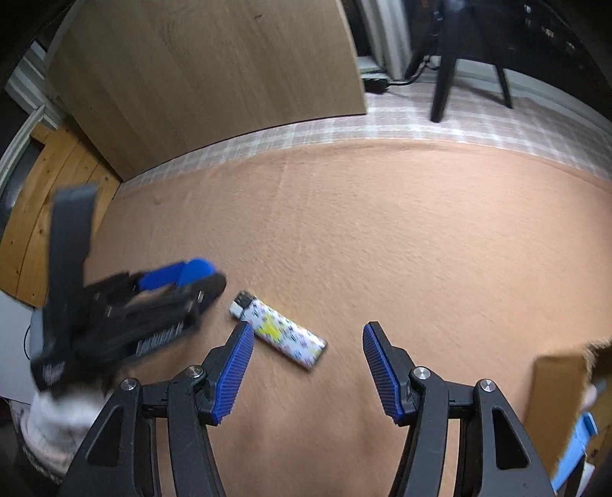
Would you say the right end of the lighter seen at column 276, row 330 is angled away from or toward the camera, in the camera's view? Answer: toward the camera
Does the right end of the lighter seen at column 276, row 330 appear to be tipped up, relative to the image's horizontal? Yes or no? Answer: no
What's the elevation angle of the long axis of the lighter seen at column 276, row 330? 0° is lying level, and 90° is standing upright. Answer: 0 degrees
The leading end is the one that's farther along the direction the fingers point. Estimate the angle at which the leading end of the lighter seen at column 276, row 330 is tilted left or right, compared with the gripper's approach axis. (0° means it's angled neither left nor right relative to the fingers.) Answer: 55 degrees left
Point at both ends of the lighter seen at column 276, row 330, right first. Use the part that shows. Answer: column 318, row 361 and column 235, row 297
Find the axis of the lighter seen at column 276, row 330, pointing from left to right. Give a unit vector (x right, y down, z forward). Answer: x=0.77, y=0.41, z=-0.49
